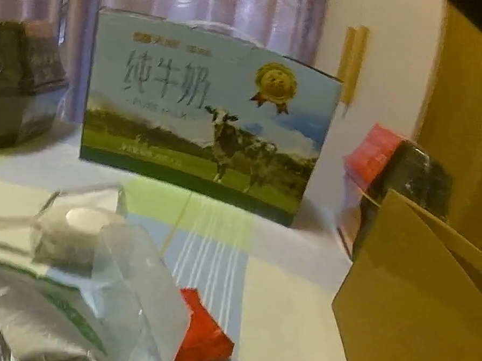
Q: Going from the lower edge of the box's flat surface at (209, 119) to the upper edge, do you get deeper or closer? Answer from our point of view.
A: Closer.
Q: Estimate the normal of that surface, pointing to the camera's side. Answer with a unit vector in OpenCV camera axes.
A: (0.02, 0.30, -0.95)
